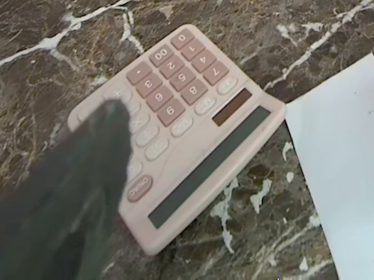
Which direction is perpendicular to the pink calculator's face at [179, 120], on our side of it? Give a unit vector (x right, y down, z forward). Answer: (-0.24, -0.52, -0.82)
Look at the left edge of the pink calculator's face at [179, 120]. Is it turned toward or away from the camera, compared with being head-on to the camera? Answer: Away.
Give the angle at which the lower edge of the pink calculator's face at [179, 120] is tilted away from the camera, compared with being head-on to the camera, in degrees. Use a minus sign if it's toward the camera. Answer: -34
